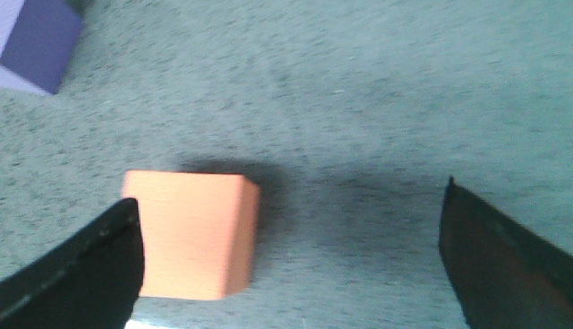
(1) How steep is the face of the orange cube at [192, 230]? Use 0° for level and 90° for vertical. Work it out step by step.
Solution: Normal (right, down, forward): x=-0.08, y=-0.18, z=-0.98
Up: x=-0.06, y=-0.17, z=-0.98
Result: 1°
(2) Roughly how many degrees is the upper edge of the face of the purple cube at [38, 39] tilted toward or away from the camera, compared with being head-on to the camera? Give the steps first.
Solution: Normal (right, down, forward): x=0.99, y=0.13, z=-0.05
Result: toward the camera by 9°
